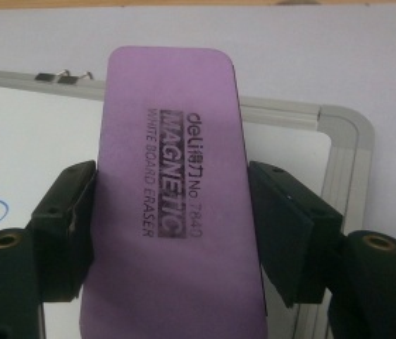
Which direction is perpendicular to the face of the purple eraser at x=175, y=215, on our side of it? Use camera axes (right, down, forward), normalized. [0.13, -0.41, -0.90]
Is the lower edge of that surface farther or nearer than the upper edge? nearer
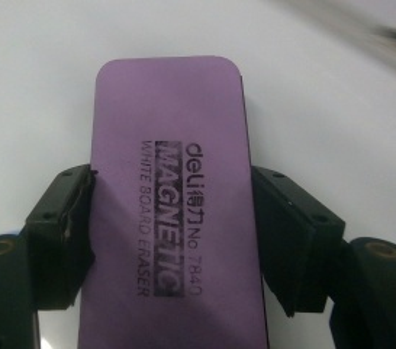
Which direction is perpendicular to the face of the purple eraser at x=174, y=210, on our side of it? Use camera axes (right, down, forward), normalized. [0.09, -0.26, -0.96]
